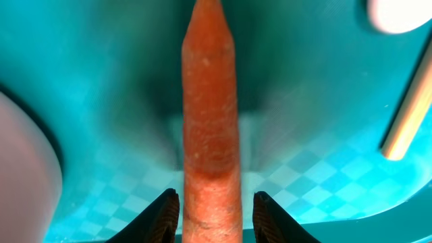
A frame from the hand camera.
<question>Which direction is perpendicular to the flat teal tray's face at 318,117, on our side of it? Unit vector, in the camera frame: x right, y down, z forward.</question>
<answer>x=-0.01, y=0.54, z=-0.84</answer>
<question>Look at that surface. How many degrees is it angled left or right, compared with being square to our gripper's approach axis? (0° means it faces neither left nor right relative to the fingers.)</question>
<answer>0 degrees.</answer>
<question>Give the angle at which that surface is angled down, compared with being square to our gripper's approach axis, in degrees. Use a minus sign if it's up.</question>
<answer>7</answer>
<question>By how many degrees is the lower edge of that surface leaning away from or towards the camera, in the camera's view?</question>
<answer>34 degrees away from the camera.</answer>
